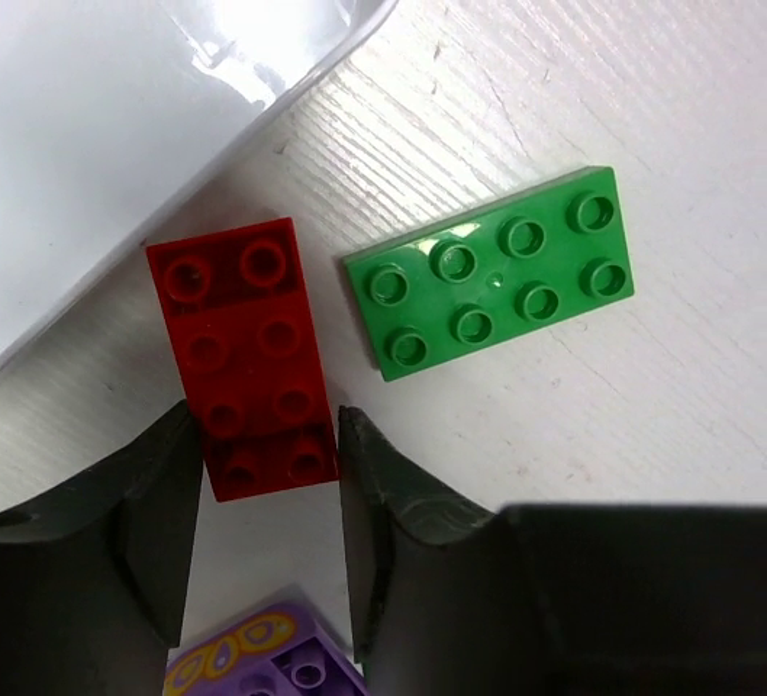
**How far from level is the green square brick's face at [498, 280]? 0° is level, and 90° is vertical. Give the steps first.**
Normal (right, down, forward): x=0.17, y=0.33, z=-0.93
Up: x=0.19, y=0.32, z=-0.93
Result: 1°.

